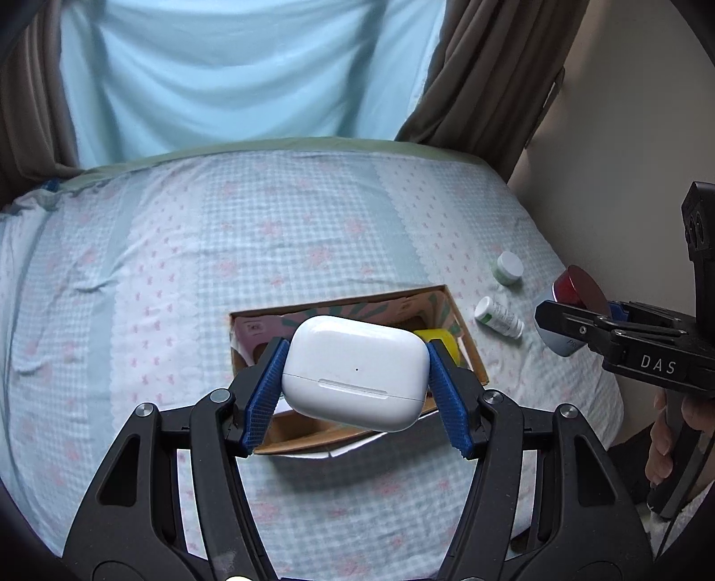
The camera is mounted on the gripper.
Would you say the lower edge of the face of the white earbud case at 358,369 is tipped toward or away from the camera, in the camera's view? toward
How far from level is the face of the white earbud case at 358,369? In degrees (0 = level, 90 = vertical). 6 degrees
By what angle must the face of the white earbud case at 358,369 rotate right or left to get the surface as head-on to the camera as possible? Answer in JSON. {"turn": "left", "degrees": 6}
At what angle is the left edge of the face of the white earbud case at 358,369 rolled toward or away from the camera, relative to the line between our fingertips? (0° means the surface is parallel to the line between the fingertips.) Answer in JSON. {"direction": "toward", "degrees": 5}
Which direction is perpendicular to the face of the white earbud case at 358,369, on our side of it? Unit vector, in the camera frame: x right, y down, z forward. [0.10, -0.50, -0.86]
